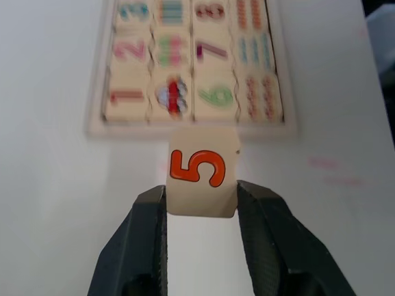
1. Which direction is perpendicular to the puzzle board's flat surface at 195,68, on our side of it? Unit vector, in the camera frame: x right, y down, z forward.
[0.09, -0.39, -0.92]
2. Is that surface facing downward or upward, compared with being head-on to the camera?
upward
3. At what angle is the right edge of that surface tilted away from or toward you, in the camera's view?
5° away from me
